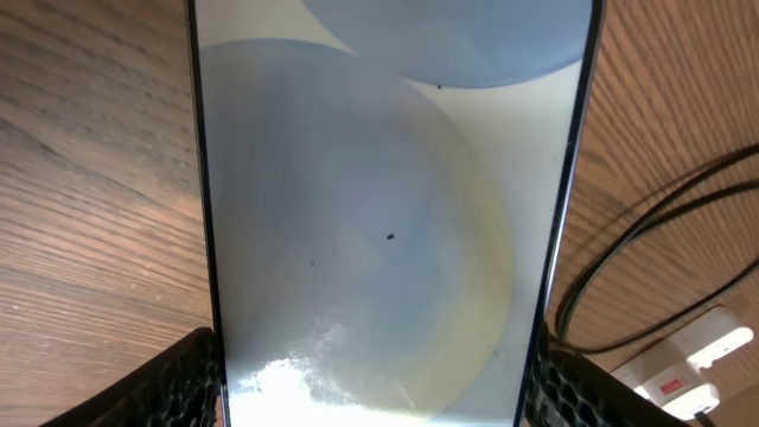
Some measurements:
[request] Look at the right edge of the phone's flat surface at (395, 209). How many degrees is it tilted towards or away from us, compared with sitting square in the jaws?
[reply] 5° towards us.
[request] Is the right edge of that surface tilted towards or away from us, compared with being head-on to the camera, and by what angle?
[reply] 3° towards us.
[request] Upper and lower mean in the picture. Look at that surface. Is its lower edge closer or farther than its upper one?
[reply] Farther.
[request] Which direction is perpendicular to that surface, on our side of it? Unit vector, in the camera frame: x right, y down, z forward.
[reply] (-0.10, 0.28, -0.96)
